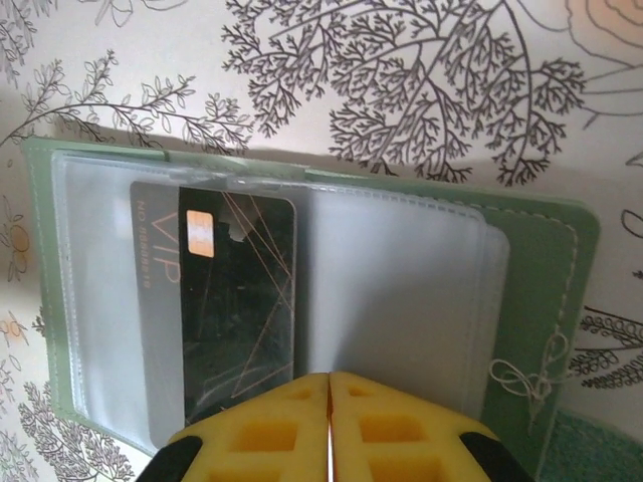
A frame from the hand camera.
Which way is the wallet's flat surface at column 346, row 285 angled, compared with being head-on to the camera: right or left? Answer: left
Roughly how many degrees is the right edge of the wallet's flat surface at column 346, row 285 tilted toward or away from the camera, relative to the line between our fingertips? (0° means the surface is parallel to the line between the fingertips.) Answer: toward the camera by 26 degrees
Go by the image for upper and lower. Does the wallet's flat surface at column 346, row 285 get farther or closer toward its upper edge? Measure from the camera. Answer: closer
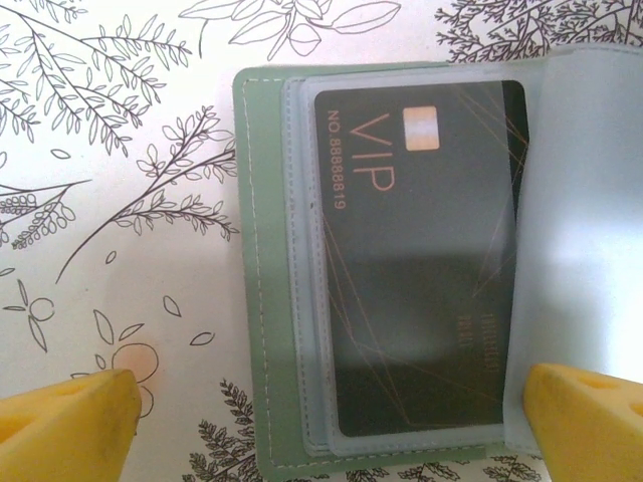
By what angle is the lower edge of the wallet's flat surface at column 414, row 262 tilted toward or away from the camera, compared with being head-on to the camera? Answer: 0 degrees
